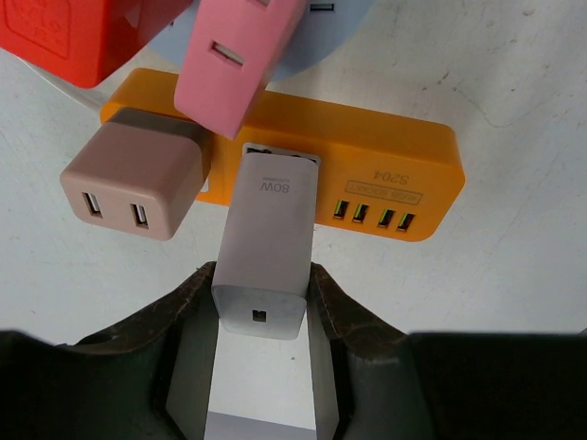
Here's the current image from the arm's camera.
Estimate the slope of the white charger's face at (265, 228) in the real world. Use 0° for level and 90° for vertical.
81°
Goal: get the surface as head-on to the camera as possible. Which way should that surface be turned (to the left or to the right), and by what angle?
0°
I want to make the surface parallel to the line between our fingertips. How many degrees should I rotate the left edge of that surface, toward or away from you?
turn it away from me by 2°
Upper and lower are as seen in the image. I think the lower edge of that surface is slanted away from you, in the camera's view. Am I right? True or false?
false
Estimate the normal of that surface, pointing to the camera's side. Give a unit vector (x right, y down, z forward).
x=0.06, y=-0.56, z=-0.82
